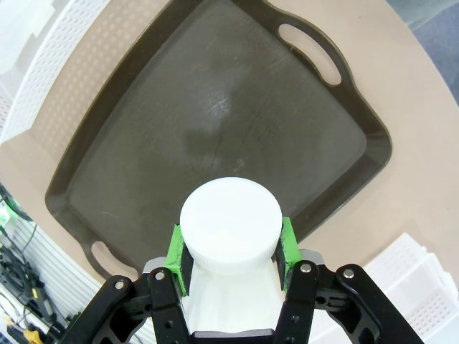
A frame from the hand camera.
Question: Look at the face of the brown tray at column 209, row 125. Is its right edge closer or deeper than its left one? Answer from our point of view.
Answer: closer

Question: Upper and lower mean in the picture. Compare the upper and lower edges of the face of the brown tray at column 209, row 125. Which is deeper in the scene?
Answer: lower

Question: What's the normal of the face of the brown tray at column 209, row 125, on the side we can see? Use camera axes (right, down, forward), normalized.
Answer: x=-0.09, y=0.32, z=-0.94

